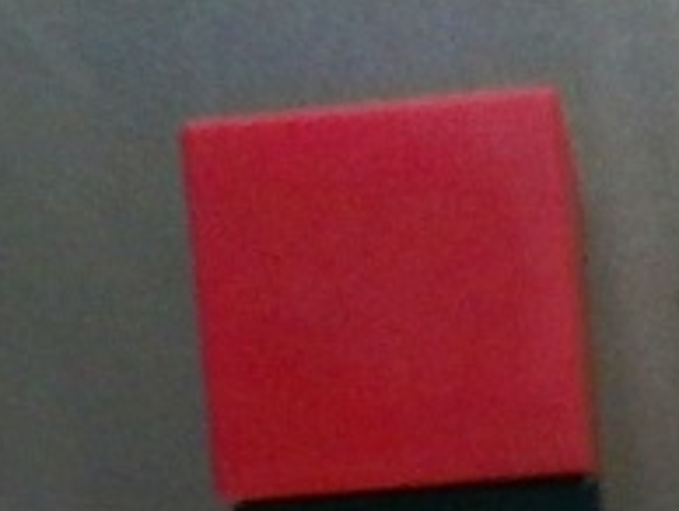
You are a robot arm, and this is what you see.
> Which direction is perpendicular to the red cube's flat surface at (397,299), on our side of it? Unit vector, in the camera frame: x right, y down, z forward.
[-0.21, -0.16, -0.96]
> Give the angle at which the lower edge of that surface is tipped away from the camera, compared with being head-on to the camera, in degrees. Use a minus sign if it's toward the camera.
-8
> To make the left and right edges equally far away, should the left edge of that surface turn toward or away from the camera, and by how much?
Turn it 10 degrees toward the camera.
